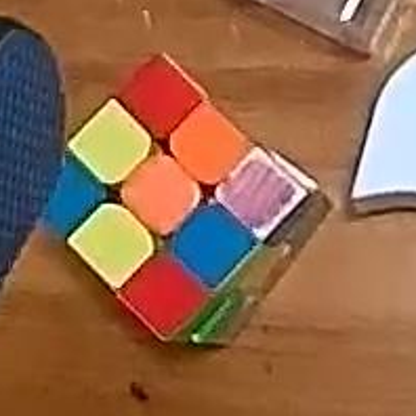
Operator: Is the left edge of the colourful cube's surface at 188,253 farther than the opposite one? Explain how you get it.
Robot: Normal (right, down, forward): [-0.22, -0.18, -0.96]
Result: Yes.
